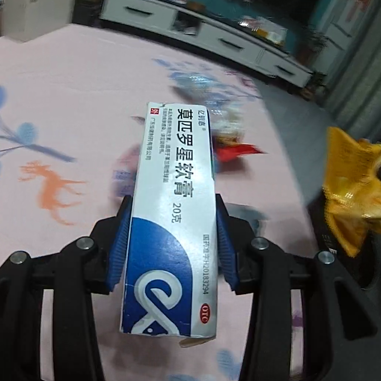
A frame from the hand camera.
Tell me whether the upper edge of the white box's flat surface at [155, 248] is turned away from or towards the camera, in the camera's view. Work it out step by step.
Normal (right, down, forward): x=0.11, y=-0.44, z=-0.89
Result: Away from the camera
